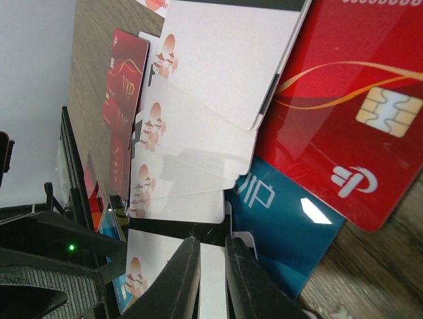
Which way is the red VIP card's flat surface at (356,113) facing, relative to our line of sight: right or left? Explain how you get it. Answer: Normal (right, down, forward): (-0.80, 0.03, -0.60)
Result: left
